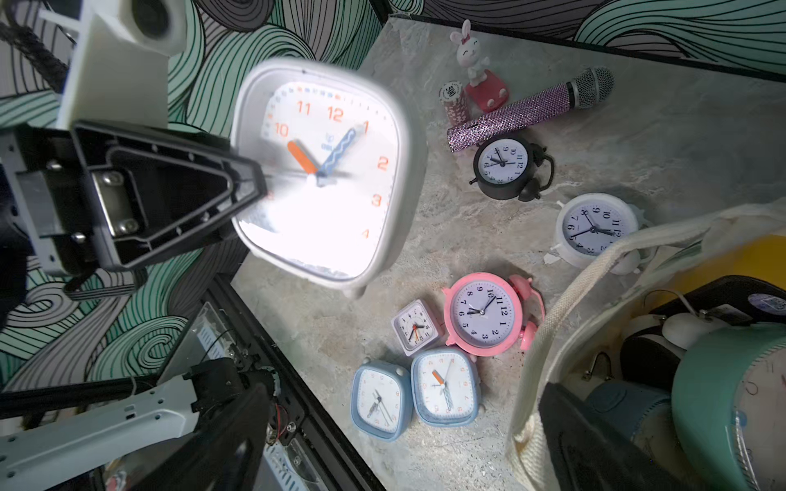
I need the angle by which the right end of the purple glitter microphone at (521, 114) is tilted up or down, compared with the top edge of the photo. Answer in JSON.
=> {"direction": "up", "degrees": 20}
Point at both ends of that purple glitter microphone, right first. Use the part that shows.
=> (614, 81) and (448, 140)
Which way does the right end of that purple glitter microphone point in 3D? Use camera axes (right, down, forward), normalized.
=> [0.89, -0.19, -0.42]
